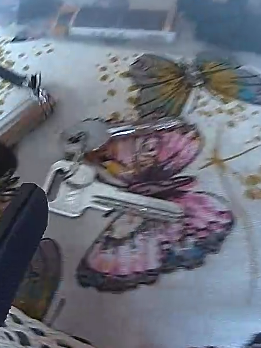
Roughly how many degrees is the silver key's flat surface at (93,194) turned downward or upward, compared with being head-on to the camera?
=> 29 degrees up
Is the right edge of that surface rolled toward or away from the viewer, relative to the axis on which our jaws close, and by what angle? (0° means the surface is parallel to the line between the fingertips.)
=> 3 degrees toward
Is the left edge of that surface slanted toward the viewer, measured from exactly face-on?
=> no
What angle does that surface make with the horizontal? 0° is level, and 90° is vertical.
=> 2 degrees
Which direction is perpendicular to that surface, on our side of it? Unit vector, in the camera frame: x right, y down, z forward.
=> x=-0.11, y=-0.52, z=-0.85
